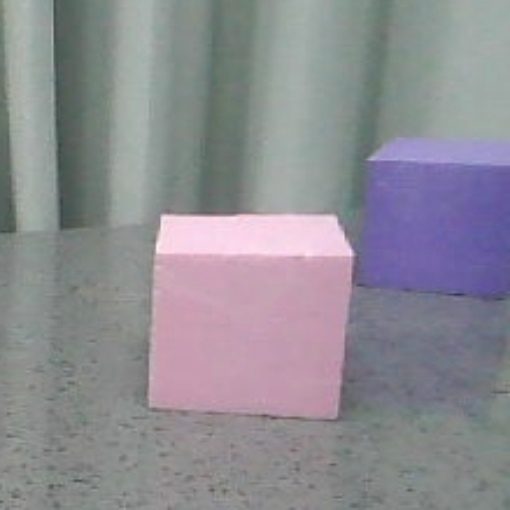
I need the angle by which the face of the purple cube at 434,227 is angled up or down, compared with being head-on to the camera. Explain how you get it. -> Normal (right, down, forward): (-0.26, 0.24, -0.94)
Result: Down by 13°.
